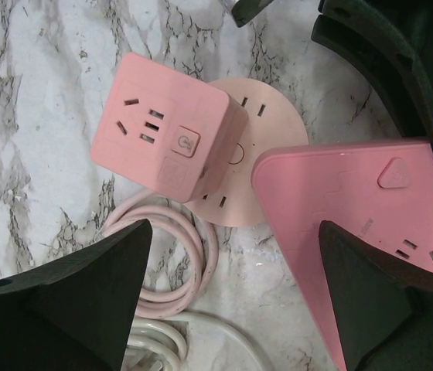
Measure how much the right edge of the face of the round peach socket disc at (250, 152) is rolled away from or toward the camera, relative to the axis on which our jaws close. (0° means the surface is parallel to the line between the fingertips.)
Toward by 13°.
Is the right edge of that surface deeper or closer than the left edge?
Closer.
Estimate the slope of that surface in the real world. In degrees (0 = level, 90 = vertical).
3°.
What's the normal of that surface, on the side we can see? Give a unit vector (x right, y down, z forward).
x=-0.33, y=0.08, z=-0.94
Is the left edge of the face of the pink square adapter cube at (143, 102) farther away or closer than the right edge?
Farther away.
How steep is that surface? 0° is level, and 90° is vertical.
2°.
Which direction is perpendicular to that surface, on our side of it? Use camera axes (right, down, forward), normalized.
x=-0.23, y=0.08, z=-0.97
